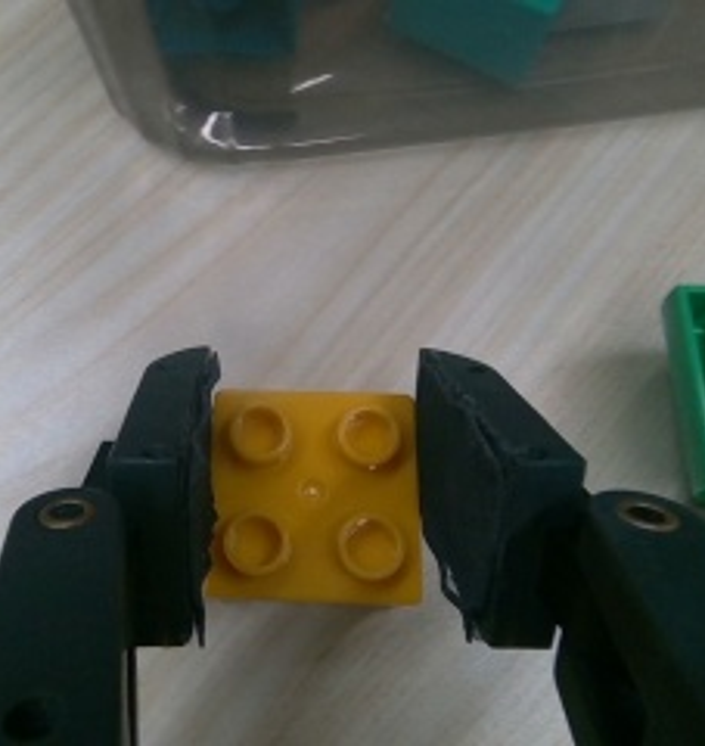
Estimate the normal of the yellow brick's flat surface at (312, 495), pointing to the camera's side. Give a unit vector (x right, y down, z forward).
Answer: x=0.14, y=-0.24, z=-0.96
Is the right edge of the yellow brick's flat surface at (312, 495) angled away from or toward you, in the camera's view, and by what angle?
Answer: 5° away
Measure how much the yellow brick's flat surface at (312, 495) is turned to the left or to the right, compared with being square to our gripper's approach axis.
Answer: 0°
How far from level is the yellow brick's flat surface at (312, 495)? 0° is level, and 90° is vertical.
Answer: 6°
